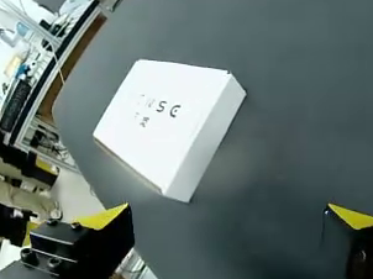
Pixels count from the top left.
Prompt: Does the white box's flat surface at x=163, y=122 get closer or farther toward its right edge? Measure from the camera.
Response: Closer

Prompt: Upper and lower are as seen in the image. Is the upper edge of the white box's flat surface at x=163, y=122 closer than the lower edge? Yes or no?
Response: No

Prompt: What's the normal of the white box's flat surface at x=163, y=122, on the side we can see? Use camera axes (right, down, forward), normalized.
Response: x=-0.59, y=-0.36, z=-0.72

